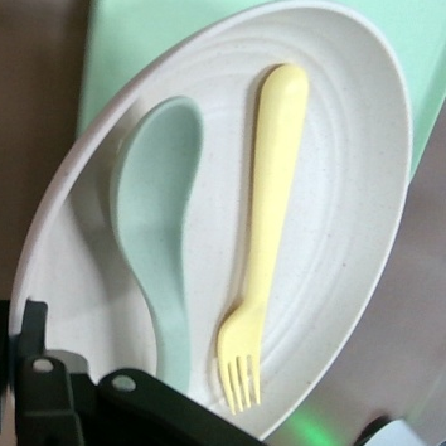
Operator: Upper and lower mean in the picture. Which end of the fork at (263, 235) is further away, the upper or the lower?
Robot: lower
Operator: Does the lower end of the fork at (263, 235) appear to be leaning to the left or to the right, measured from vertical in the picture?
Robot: left
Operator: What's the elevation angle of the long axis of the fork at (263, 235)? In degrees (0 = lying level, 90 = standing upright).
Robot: 5°
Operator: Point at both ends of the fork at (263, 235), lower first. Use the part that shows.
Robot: (229, 412) and (293, 64)
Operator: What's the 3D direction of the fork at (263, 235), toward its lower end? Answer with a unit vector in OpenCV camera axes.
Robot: (-0.15, 0.91, 0.38)
